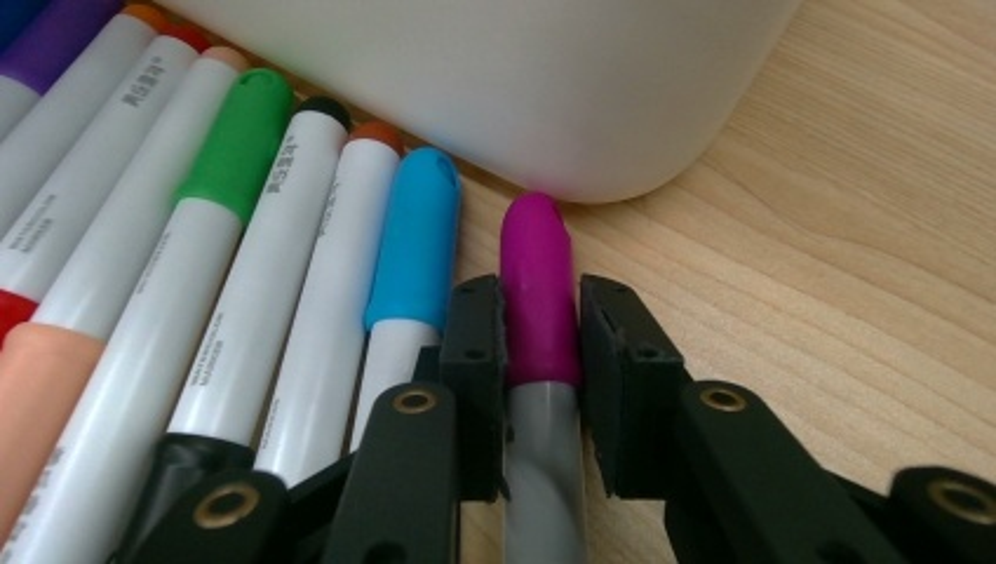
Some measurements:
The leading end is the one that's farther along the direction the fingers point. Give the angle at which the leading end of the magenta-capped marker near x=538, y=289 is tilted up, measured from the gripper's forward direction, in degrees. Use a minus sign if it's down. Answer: 35
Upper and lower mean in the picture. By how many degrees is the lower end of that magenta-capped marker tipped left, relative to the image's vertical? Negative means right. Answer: -5
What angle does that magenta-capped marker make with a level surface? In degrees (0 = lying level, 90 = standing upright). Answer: 8°
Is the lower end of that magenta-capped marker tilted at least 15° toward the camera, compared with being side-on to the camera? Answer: yes
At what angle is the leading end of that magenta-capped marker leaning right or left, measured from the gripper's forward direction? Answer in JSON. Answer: {"direction": "left", "degrees": 1}
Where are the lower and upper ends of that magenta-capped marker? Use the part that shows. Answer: x=545, y=386 and x=530, y=193
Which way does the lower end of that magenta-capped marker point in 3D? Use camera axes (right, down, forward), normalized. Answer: (0.02, 0.80, -0.60)
